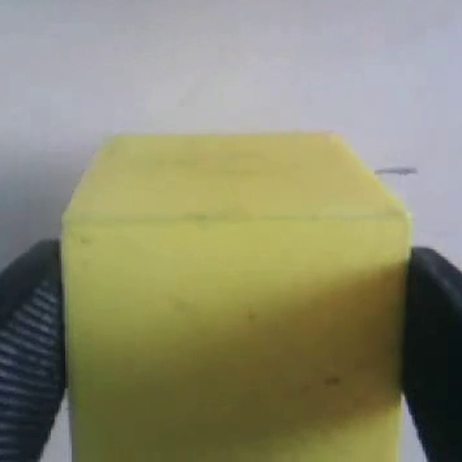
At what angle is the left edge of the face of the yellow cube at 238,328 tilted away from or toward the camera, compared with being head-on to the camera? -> toward by 5°
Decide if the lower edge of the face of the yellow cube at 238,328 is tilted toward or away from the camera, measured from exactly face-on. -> away
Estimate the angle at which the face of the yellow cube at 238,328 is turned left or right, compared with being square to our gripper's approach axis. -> right by 4°
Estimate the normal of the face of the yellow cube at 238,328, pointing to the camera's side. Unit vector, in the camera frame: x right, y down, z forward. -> (0.07, 0.38, -0.92)
